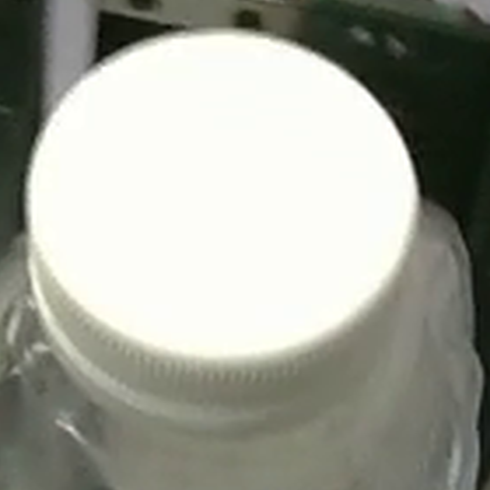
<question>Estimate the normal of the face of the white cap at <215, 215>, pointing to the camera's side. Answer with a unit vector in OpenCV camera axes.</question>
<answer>[-0.01, -0.63, -0.78]</answer>
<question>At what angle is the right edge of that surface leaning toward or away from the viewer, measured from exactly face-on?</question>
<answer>2° toward</answer>
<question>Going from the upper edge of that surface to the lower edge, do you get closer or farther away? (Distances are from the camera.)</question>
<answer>Closer</answer>
